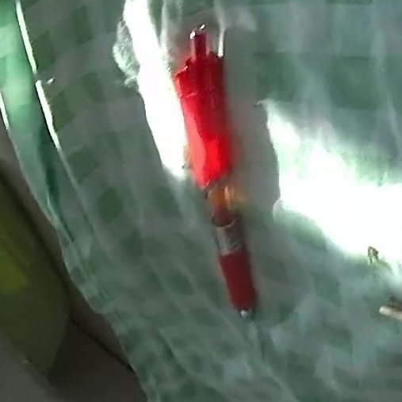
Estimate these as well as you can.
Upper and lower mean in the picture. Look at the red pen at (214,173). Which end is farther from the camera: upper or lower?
Lower.

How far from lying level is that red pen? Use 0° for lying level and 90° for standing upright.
0°.

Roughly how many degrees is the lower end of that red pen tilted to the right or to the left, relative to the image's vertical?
11° right.

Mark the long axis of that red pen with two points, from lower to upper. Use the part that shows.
(250,316) and (195,28)

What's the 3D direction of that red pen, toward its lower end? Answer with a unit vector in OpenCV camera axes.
(0.21, 0.74, 0.63)

